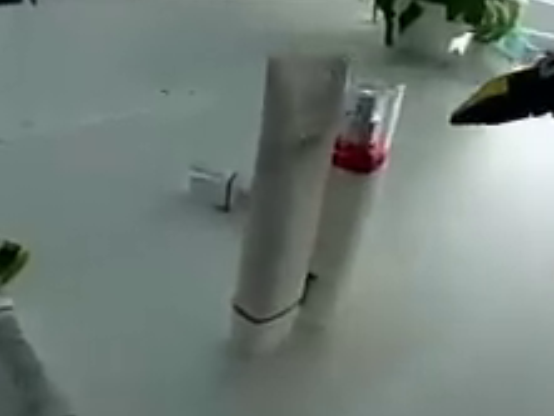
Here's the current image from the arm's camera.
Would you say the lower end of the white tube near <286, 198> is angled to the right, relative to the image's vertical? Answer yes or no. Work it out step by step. Ends: lower <257, 344>; upper <313, 51>
Result: no
